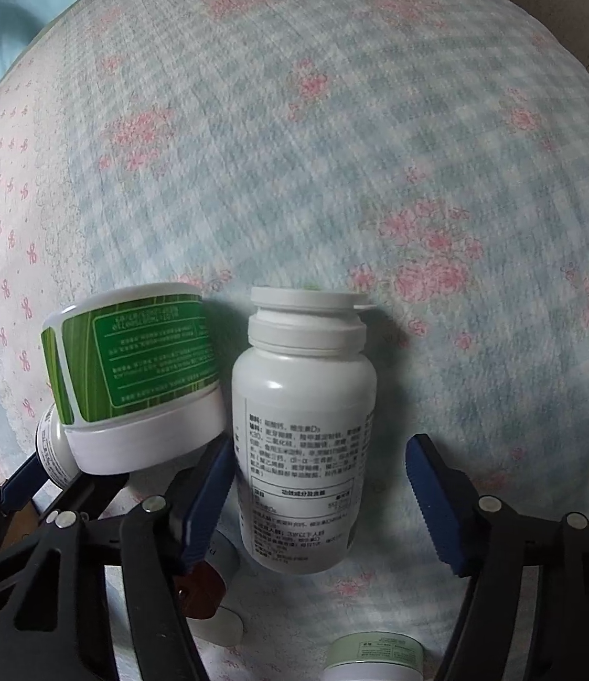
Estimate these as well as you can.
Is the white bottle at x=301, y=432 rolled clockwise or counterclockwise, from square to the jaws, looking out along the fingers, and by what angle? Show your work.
Ends: upper x=307, y=289; lower x=297, y=574
Axis, lower to upper (right, down, forward): x=0.04, y=-1.00, z=-0.09
Fingers: x=0.07, y=-0.20, z=0.98
Result: Clockwise by 2°

